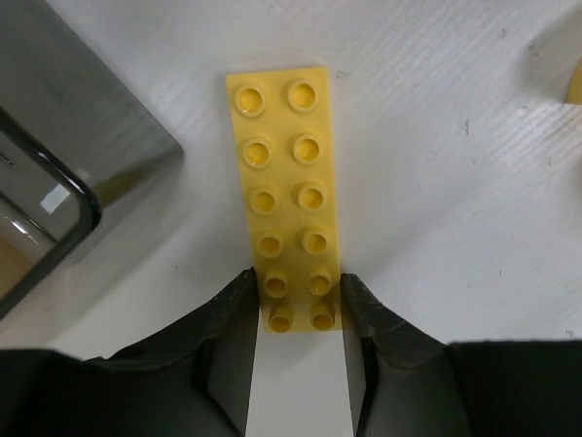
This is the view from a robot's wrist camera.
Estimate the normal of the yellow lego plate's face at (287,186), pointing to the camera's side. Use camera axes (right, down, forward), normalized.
[-0.07, 0.31, -0.95]

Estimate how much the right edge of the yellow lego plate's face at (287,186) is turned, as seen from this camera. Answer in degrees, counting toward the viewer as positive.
5

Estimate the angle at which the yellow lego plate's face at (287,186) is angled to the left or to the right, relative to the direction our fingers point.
1° to the left

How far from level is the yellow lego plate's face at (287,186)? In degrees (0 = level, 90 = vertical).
2°

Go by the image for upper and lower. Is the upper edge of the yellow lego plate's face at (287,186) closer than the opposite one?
Yes

